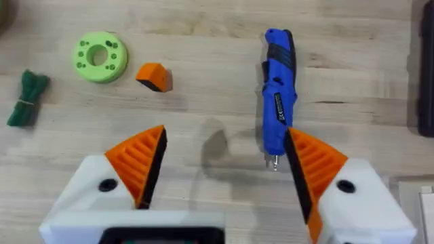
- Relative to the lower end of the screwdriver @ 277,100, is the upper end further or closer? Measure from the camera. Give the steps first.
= Ends: upper 283,28; lower 272,170
Axis, lower to upper (right, down, forward): (0.11, -0.99, 0.11)
Result: further
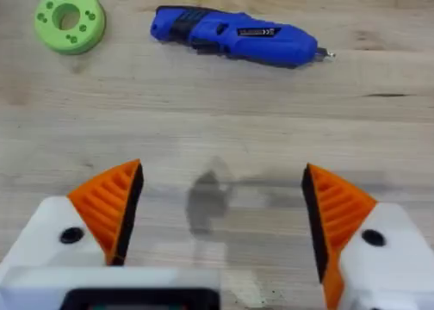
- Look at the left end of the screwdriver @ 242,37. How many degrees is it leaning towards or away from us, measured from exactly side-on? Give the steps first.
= Ends: left 151,19; right 334,56
Axis, right to left (right, down, forward): (-0.96, -0.24, 0.11)
Result: 7° away
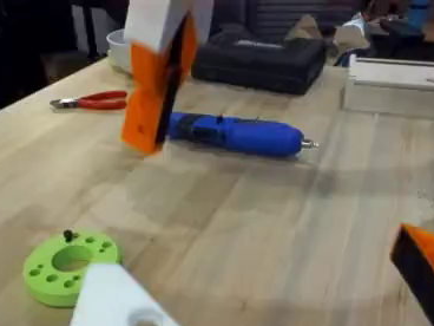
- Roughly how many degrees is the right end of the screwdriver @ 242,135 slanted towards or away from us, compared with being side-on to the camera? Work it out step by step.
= Ends: right 317,146; left 169,124
Axis, left to right (right, down, forward): (0.94, 0.17, -0.31)
Result: 16° towards
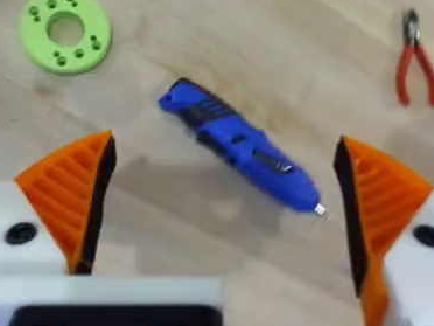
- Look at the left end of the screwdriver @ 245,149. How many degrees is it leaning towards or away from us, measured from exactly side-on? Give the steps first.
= Ends: left 170,86; right 325,215
Axis, right to left (right, down, forward): (-0.76, -0.63, -0.13)
Result: 10° towards
